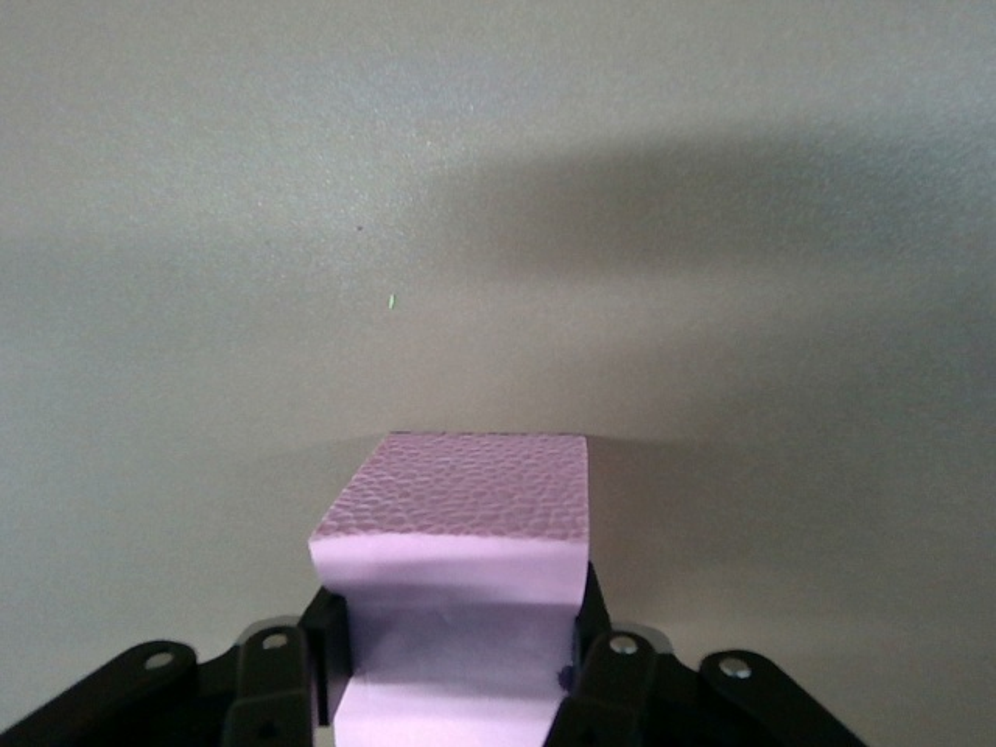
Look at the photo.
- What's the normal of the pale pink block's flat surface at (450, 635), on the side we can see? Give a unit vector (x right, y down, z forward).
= (-0.10, 0.30, -0.95)
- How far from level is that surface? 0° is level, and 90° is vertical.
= 2°
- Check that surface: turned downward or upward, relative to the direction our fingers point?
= Down
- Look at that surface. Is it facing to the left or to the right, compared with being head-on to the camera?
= Left
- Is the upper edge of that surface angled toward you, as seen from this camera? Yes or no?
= Yes
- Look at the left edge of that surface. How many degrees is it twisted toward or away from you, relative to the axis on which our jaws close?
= 5° away
